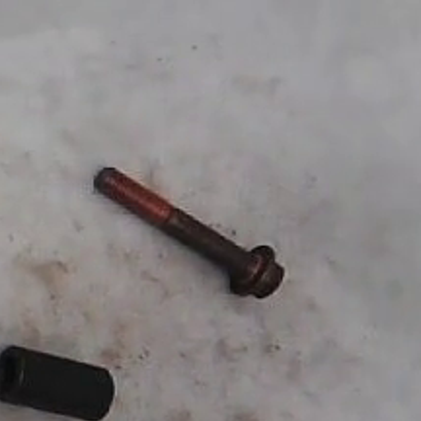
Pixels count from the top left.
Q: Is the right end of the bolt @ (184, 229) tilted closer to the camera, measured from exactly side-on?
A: no
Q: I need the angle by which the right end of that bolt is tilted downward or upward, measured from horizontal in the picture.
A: downward by 32°
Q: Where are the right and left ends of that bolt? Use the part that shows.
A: (277, 287) and (97, 174)
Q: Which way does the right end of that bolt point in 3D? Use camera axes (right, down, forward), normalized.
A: [0.75, 0.52, 0.41]
